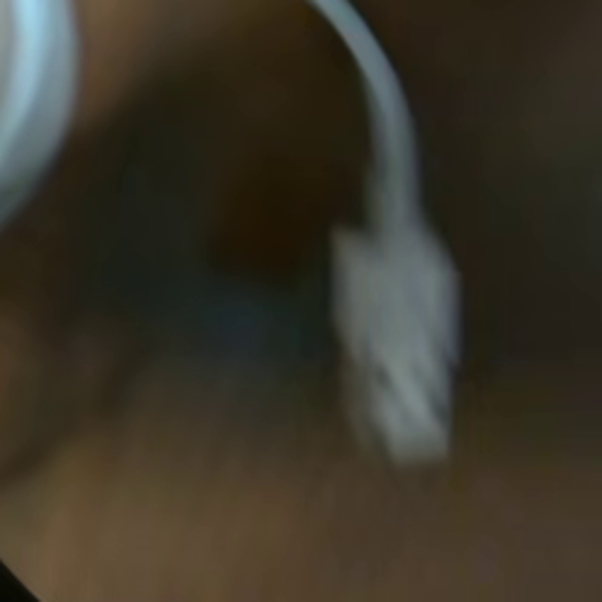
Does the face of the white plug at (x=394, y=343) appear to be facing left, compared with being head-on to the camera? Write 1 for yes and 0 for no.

0

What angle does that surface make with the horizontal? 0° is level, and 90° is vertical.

0 degrees

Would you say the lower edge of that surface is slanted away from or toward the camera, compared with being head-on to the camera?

away

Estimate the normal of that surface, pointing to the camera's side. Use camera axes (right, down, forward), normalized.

[0.42, 0.50, -0.76]

